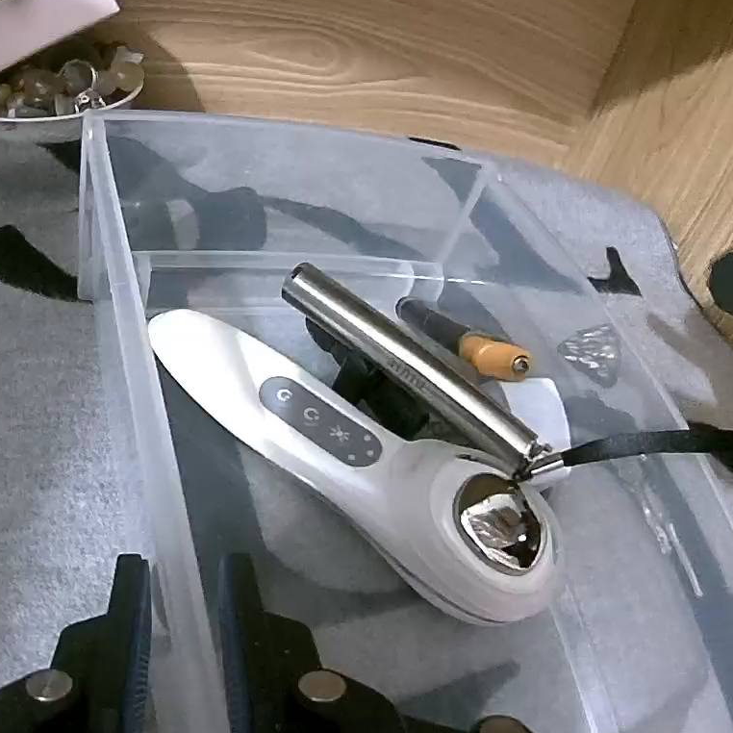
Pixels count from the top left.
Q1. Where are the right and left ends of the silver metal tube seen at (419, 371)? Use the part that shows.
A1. (543, 473) and (287, 276)

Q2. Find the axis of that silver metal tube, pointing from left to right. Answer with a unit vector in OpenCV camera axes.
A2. [0.77, 0.58, -0.26]

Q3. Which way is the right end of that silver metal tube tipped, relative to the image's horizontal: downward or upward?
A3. down

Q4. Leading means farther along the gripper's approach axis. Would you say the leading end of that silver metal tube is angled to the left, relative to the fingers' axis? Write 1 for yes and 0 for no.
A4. 1

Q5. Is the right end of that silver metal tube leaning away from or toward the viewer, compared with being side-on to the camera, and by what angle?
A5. toward by 12 degrees

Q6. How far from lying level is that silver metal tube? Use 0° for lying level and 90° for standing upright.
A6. 5 degrees

